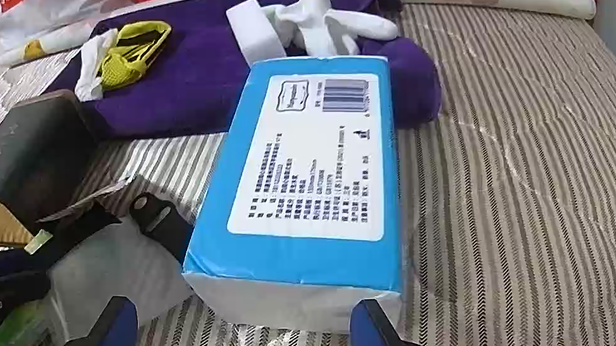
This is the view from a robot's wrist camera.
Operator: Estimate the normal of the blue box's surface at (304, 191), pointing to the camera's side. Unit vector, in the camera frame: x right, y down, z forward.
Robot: x=-0.11, y=-0.66, z=-0.74
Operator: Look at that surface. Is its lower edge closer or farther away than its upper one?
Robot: closer
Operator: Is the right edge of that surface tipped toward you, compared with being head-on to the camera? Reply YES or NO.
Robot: YES
